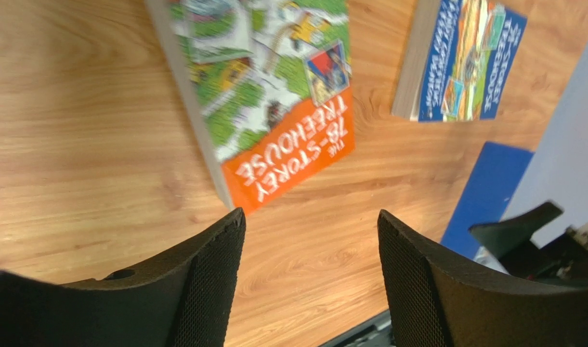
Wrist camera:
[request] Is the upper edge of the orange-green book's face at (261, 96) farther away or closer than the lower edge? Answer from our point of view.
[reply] Closer
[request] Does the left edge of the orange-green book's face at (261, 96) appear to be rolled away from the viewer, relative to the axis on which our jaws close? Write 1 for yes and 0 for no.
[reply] 0
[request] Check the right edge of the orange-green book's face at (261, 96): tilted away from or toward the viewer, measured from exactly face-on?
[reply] Away
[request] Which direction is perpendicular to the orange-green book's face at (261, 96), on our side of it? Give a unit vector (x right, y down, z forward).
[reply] (0.63, 0.36, -0.69)
